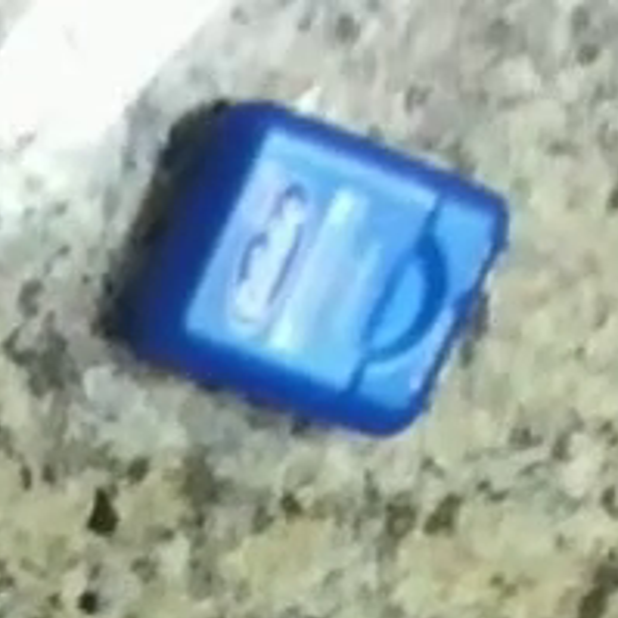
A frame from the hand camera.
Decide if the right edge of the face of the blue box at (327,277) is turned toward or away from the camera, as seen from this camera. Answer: Away from the camera
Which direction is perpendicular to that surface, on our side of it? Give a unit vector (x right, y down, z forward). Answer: (0.43, 0.08, -0.90)
